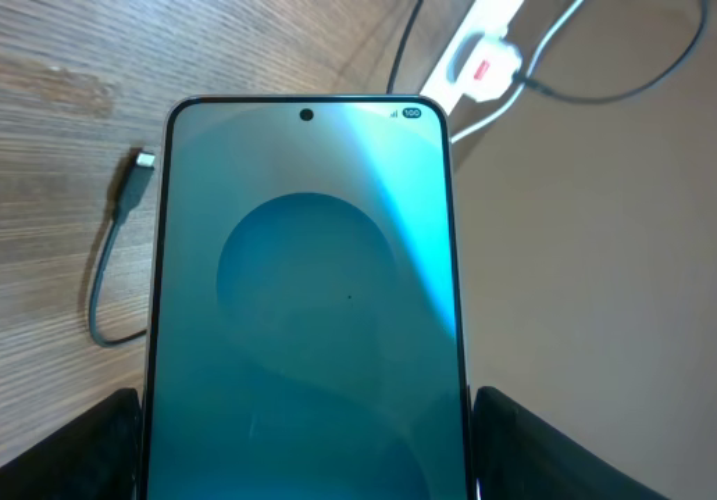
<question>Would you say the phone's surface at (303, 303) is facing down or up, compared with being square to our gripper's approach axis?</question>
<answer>up</answer>
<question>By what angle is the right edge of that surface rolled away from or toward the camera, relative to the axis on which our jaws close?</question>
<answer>1° away</answer>
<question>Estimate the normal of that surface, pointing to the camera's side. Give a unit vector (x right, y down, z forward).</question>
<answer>(0.14, -0.16, -0.98)</answer>
